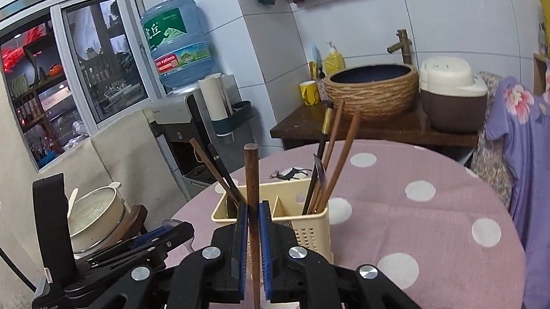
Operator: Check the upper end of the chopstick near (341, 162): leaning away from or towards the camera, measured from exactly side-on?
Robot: Towards.
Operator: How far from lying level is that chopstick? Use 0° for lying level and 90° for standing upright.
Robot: 63 deg.
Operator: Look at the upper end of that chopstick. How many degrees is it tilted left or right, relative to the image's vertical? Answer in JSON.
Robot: {"direction": "right", "degrees": 22}
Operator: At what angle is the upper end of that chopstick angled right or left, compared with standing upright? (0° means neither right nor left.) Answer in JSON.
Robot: {"direction": "right", "degrees": 27}
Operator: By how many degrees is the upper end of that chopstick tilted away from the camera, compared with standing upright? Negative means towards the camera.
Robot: 1
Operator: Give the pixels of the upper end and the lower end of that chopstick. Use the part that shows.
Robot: (360, 110) and (318, 212)
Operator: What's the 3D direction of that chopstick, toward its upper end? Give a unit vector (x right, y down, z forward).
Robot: [0.20, -0.84, -0.50]
